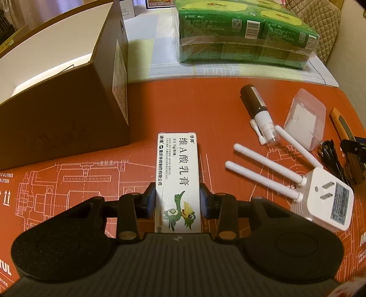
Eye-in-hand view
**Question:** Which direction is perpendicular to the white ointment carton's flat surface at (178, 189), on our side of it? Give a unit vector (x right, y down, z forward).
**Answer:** [0.03, -0.47, -0.88]

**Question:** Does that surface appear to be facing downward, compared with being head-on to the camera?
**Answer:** no

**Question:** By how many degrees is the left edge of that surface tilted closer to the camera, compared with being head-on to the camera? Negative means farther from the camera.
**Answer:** 0

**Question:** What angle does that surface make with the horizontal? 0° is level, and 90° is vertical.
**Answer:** 3 degrees

